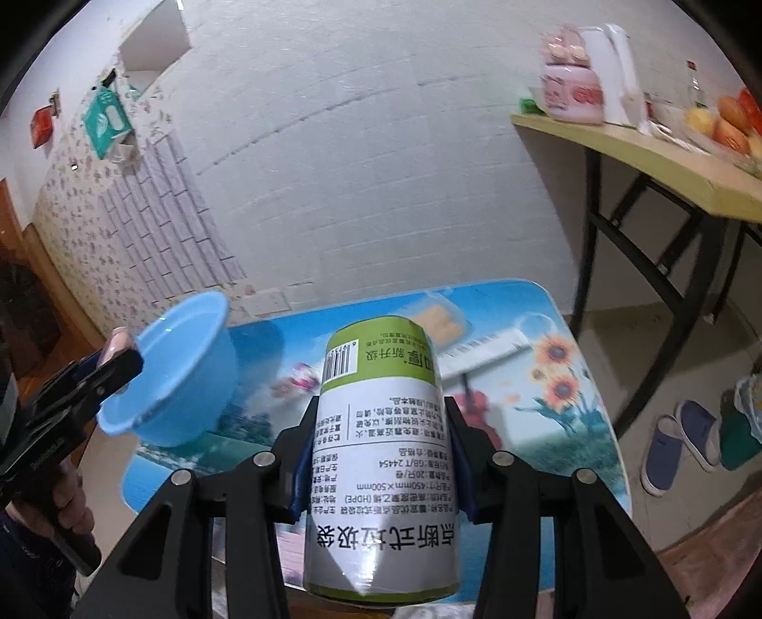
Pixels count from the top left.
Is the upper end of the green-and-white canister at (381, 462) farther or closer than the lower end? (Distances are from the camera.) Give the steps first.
Ends: upper (382, 316); lower (380, 605)
Axis, lower to upper (right, down, forward): [0.01, -0.73, 0.69]
Result: Farther.

